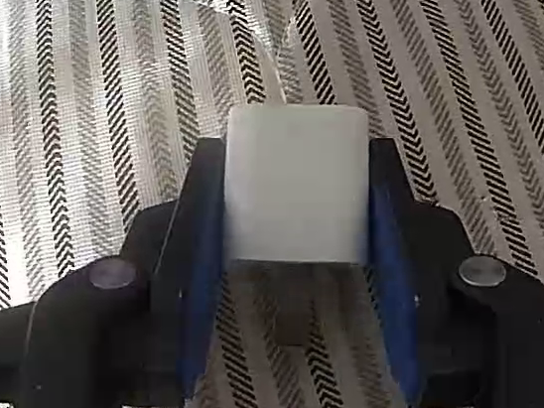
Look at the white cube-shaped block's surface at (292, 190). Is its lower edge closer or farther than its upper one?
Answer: closer
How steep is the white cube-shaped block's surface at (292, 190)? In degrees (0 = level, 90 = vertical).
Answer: 5°
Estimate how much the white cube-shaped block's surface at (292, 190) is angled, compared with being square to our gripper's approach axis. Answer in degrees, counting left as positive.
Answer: -2
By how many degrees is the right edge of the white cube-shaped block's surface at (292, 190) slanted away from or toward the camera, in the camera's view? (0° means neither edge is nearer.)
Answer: away from the camera by 2°
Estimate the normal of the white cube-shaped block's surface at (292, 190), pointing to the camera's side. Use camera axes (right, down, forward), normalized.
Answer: x=0.01, y=-0.12, z=-0.99
